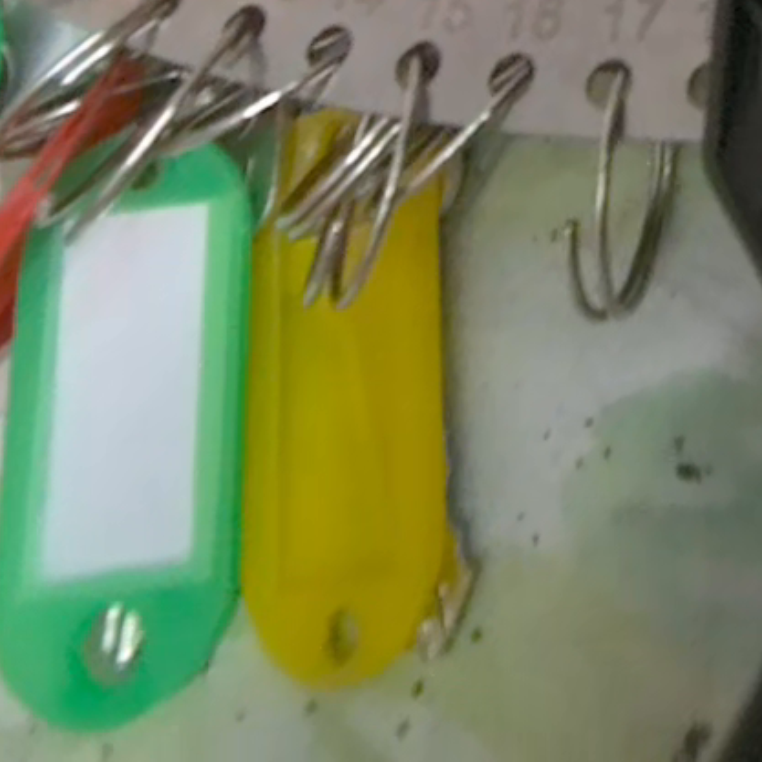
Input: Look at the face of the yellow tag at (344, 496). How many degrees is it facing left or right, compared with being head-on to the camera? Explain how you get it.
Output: Normal (right, down, forward): (-0.52, 0.08, -0.85)
Result: 33° left
